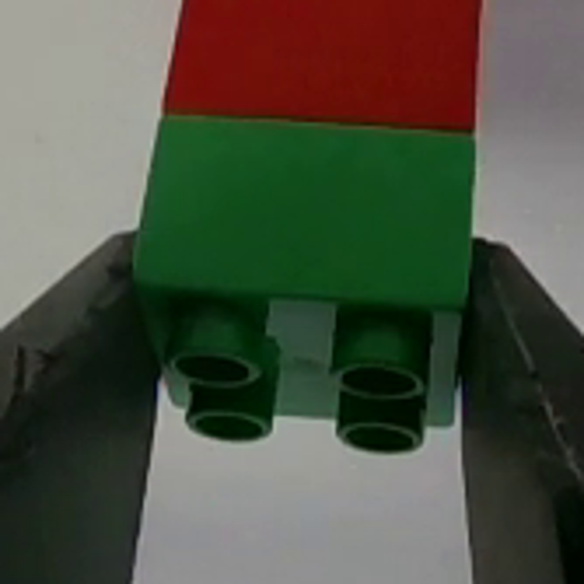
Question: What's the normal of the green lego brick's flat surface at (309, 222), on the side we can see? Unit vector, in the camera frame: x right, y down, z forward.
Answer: x=-0.06, y=-0.41, z=-0.91

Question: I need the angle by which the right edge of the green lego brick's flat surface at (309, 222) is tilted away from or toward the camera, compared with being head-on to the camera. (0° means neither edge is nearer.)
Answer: toward the camera by 3°

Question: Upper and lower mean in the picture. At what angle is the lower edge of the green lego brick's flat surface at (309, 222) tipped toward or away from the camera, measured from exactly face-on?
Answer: toward the camera by 27°

